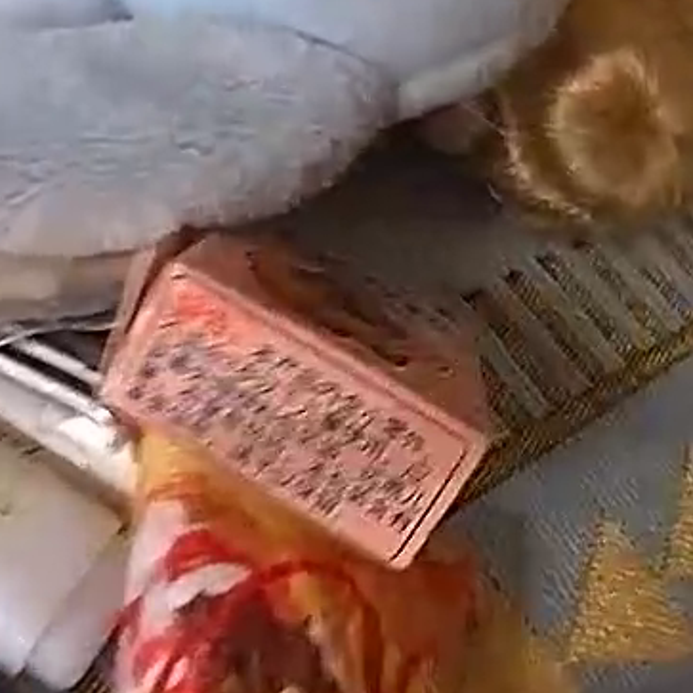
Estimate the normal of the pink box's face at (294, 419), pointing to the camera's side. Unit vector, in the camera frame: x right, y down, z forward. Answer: x=-0.09, y=0.22, z=-0.97
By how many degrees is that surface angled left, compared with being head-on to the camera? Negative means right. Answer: 8
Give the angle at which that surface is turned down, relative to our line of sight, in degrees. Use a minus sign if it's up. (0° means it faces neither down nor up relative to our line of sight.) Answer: 16
